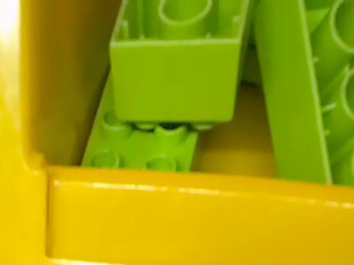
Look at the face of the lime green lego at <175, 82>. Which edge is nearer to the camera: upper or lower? the upper edge
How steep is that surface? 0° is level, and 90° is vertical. 88 deg
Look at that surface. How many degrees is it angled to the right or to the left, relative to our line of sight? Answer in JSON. {"direction": "left", "degrees": 9}
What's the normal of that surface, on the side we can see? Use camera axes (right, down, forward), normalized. x=-0.13, y=0.60, z=-0.79
